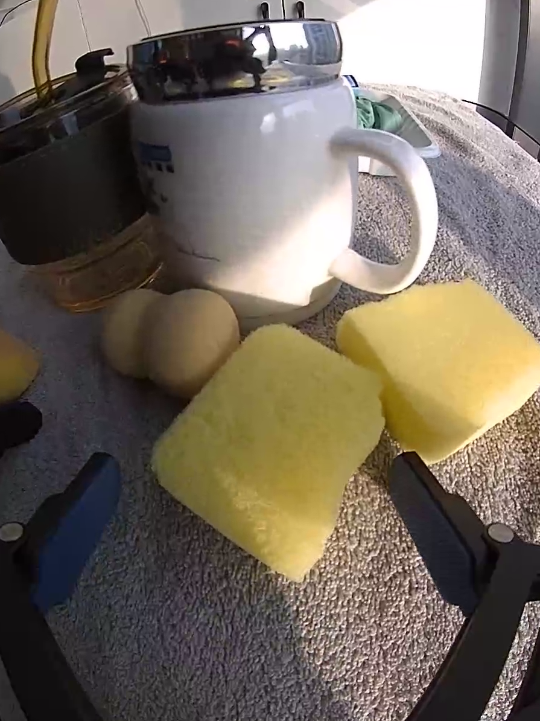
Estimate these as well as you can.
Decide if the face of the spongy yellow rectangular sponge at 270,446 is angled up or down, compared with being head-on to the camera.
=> Up
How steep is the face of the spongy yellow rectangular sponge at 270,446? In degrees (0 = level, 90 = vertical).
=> 3°
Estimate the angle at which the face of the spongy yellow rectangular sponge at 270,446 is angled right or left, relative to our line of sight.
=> 1° left
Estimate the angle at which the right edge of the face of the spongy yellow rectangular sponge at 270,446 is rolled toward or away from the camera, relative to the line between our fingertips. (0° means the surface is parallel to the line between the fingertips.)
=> 4° toward
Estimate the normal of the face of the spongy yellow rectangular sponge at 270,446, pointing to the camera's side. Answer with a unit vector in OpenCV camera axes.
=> [-0.02, -0.55, -0.83]
